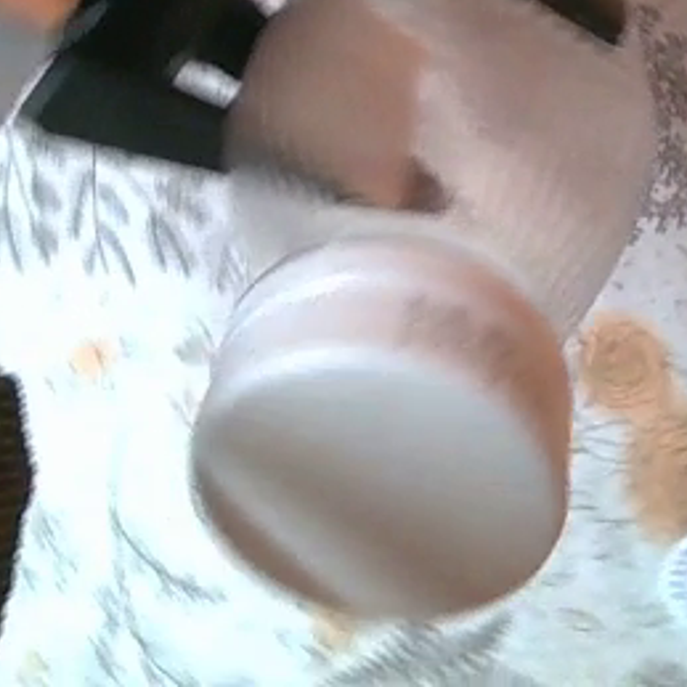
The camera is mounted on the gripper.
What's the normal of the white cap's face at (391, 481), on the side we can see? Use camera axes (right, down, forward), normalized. x=-0.17, y=0.62, z=-0.77
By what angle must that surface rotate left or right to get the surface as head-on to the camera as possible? Turn it 11 degrees right
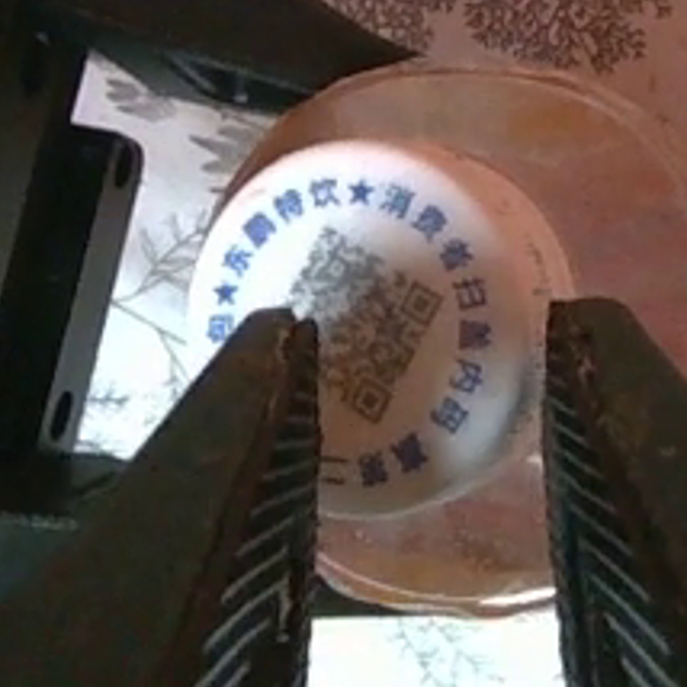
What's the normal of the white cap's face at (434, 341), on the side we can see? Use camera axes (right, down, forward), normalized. x=-0.15, y=0.12, z=-0.98
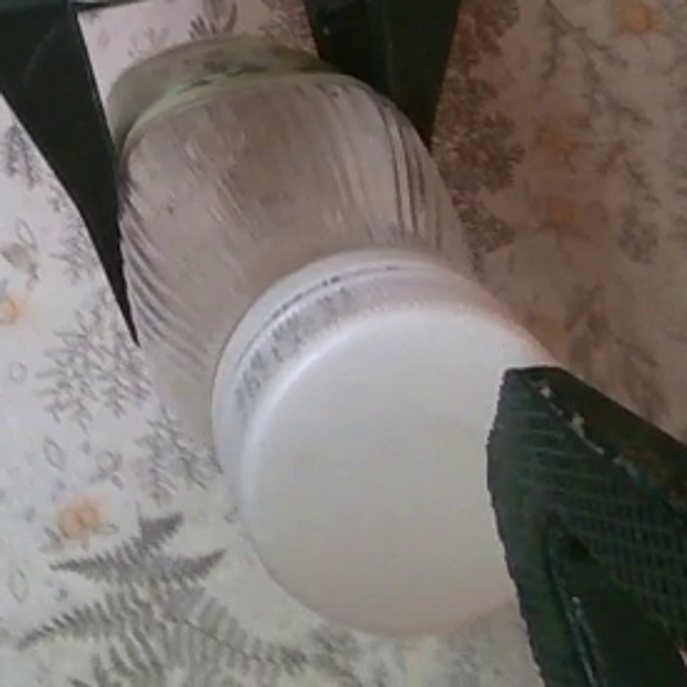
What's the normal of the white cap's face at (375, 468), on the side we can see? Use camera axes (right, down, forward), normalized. x=0.26, y=0.39, z=-0.88
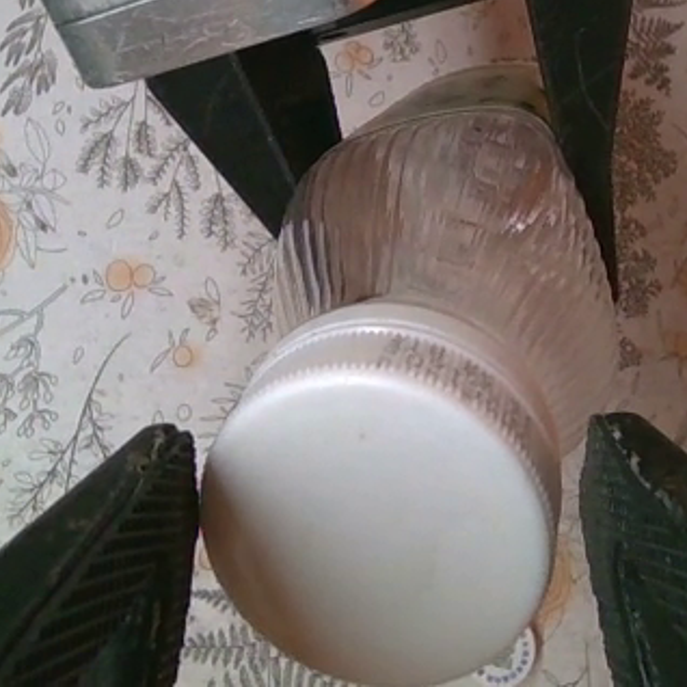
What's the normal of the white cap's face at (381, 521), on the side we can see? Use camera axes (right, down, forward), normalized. x=-0.21, y=0.40, z=-0.89
